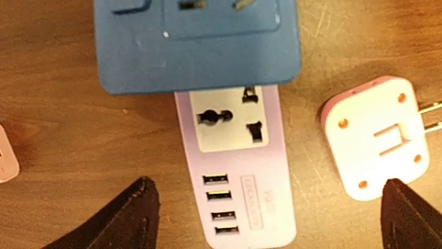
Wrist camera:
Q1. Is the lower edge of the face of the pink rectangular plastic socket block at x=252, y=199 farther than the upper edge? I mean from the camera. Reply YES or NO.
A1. YES

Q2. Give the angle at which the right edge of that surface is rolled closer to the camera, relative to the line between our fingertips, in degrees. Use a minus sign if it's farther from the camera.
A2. 0

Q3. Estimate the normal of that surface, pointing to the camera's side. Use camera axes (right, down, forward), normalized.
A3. x=-0.16, y=0.26, z=-0.95

